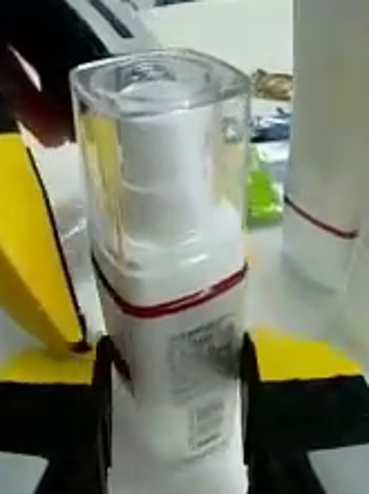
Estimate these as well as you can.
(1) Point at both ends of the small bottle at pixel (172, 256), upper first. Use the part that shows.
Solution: (153, 51) and (193, 458)
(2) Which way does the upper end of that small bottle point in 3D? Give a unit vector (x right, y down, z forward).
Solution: [-0.07, -0.85, -0.52]
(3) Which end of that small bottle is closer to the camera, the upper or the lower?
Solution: the upper end
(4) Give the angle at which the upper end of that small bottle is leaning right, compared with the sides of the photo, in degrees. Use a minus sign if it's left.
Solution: -6
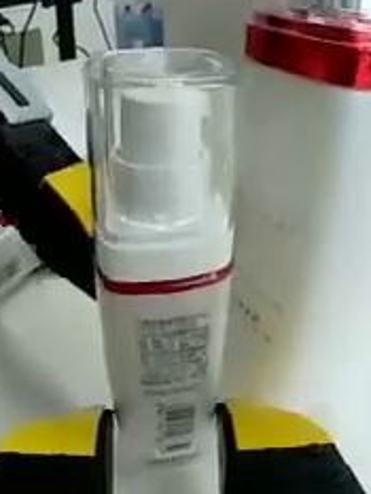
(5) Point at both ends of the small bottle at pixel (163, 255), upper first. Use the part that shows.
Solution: (158, 50) and (168, 459)
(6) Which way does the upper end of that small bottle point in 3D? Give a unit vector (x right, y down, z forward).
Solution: [0.00, -0.89, -0.46]
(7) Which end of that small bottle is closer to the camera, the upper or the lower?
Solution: the upper end
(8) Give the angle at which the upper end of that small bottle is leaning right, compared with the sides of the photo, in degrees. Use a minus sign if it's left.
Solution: -1
